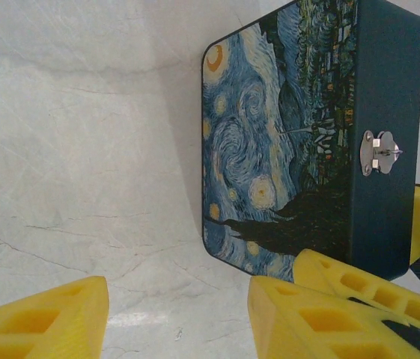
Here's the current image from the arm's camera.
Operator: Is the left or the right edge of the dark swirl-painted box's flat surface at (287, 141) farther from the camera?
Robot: The left edge
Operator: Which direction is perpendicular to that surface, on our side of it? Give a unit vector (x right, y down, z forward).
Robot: (-0.80, 0.08, -0.59)
